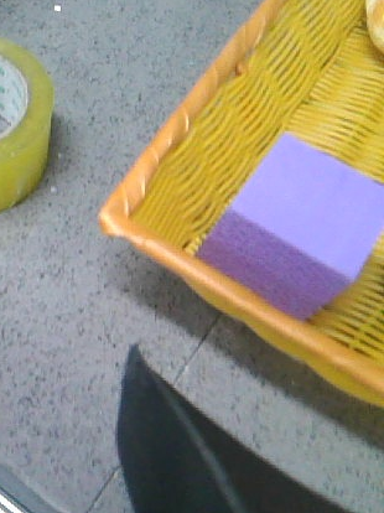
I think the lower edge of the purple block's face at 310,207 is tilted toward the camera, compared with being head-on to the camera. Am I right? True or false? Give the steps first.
Normal (right, down, forward): x=0.31, y=-0.50, z=-0.81
Result: True
